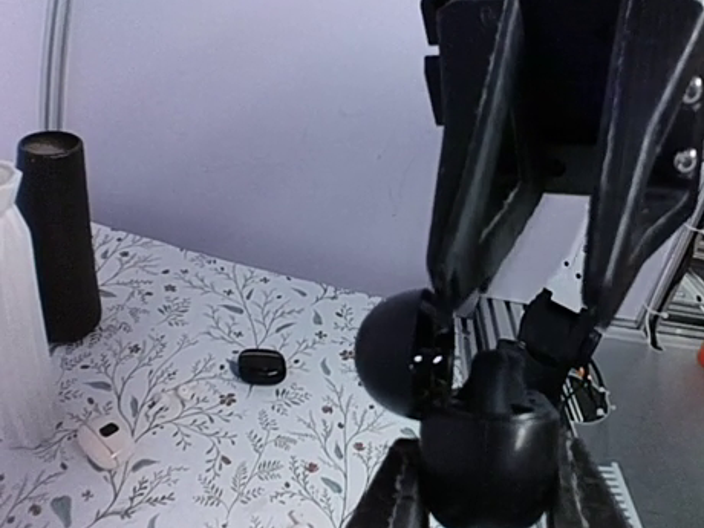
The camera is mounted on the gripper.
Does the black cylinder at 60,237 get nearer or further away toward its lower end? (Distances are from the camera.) further away
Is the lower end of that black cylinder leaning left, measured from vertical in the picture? no
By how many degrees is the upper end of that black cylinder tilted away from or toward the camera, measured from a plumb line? 2 degrees away
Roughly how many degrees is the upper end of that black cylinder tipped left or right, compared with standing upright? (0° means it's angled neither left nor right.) 4 degrees left
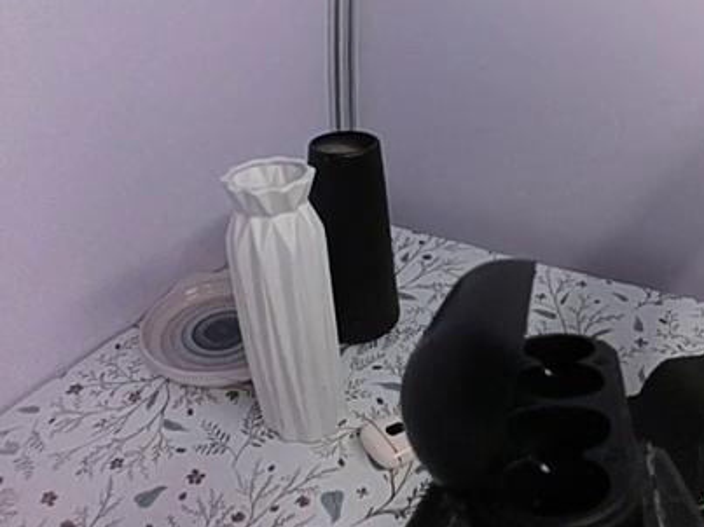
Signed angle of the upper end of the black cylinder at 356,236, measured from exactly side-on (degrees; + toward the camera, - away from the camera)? 26
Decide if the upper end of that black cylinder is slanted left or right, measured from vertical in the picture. left
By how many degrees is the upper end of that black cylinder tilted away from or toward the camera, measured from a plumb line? 3 degrees away
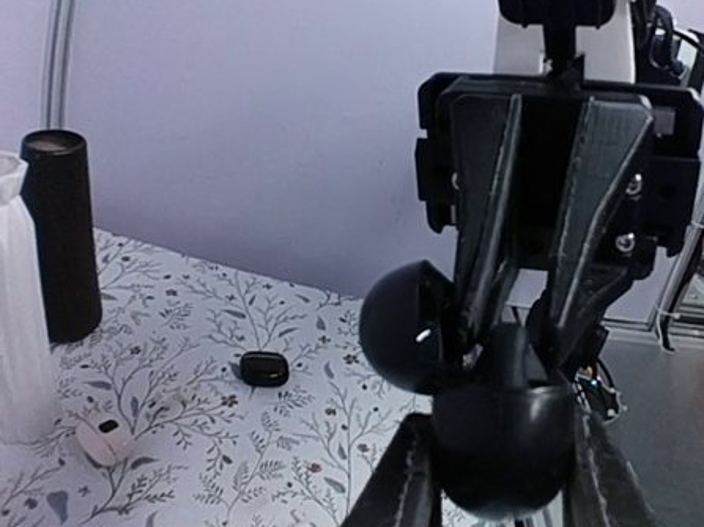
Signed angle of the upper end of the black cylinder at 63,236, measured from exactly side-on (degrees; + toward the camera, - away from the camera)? 26
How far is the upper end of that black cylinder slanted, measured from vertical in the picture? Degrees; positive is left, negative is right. 6
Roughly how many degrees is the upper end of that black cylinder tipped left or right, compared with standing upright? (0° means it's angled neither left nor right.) 3 degrees left
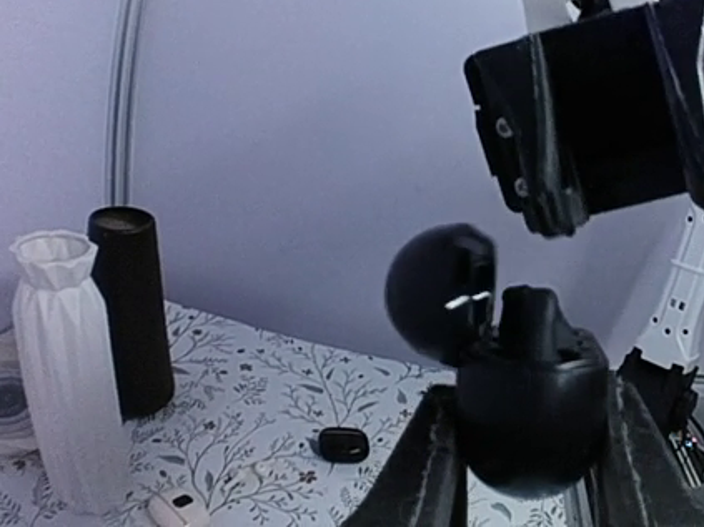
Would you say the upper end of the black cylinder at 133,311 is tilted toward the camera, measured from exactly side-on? yes
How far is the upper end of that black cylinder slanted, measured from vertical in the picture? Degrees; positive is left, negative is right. 8
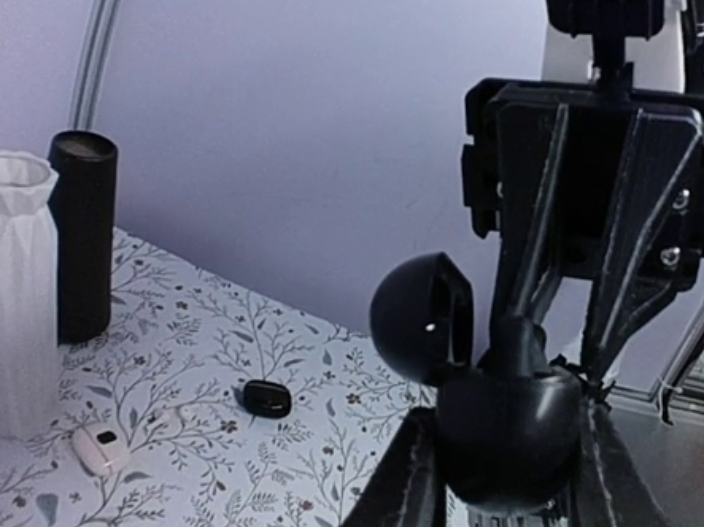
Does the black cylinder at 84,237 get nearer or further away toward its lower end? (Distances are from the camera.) further away
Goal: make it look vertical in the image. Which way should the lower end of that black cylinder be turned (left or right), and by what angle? turn it 1 degree right
